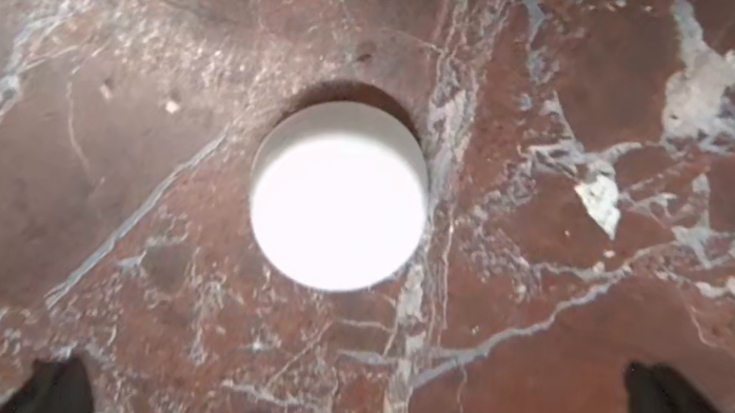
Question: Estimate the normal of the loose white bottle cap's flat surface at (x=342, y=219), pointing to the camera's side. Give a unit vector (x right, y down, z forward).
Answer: [0.03, 0.53, -0.85]

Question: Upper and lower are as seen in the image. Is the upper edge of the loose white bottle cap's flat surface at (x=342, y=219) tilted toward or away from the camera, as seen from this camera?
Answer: toward

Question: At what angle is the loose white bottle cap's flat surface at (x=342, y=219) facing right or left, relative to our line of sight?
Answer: 0 deg

